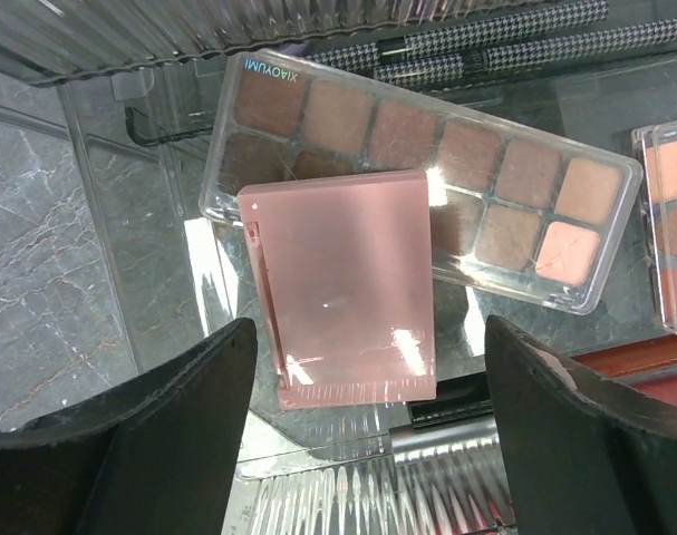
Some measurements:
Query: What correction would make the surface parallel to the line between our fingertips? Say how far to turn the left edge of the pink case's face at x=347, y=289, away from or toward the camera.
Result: 0 deg
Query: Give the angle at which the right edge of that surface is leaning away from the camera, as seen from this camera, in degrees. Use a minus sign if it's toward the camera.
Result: -3
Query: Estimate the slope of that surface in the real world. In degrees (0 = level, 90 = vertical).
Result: 11 deg
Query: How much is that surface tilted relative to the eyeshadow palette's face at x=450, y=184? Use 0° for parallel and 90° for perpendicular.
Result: 6 deg
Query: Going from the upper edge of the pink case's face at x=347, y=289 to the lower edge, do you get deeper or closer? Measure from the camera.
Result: deeper
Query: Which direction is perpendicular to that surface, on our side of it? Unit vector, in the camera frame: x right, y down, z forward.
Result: [-0.07, 0.27, -0.96]
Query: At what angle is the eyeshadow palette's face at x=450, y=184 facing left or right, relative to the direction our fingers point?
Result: 5 deg right
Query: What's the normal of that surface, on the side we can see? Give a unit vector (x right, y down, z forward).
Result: [0.00, 0.19, -0.98]
